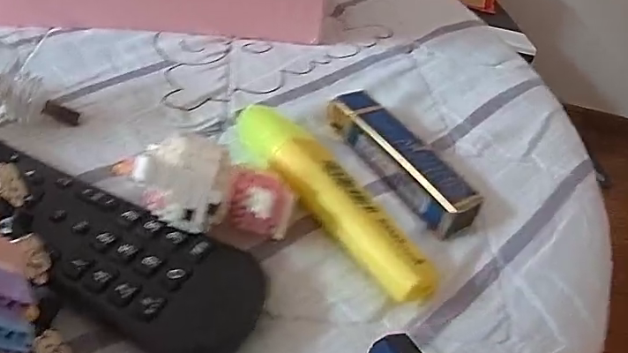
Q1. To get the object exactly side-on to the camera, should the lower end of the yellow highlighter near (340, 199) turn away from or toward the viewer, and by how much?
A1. Turn it 30° away from the viewer.

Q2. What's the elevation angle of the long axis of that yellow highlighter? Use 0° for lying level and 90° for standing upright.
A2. 1°.

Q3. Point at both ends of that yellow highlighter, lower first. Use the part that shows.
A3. (428, 297) and (247, 106)

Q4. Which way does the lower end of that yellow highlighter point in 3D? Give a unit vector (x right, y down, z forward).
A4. [0.60, 0.61, -0.52]

